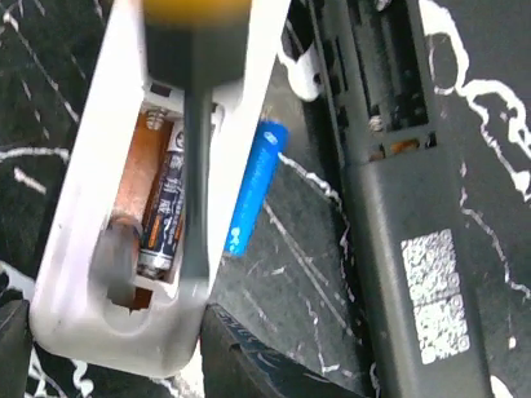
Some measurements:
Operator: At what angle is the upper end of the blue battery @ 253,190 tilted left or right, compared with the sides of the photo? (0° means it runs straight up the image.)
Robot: 18 degrees right
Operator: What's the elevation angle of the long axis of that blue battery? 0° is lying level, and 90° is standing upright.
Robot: 3 degrees
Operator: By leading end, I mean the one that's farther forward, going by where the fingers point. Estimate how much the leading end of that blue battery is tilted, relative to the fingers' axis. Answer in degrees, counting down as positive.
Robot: -43
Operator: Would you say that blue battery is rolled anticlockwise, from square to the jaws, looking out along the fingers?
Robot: No
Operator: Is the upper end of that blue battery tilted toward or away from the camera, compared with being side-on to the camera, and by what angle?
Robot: 9 degrees away from the camera
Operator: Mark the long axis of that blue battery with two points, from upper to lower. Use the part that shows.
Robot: 275,122 and 232,254
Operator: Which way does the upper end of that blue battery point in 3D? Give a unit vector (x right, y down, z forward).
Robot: (0.29, -0.95, 0.14)
